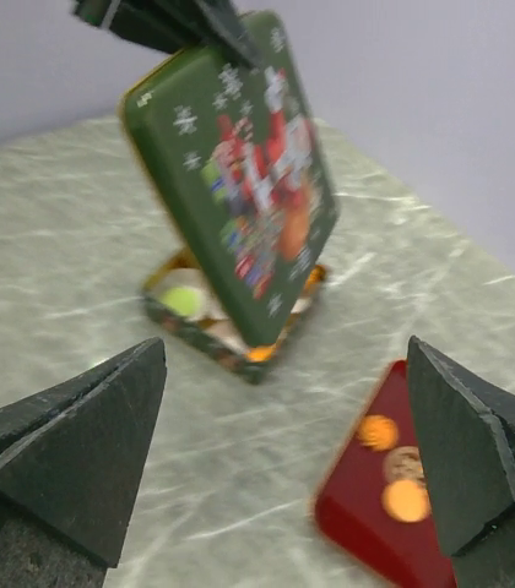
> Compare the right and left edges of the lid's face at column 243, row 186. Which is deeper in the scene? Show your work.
Normal (right, down, forward): (0.83, 0.00, -0.56)
Result: the right edge
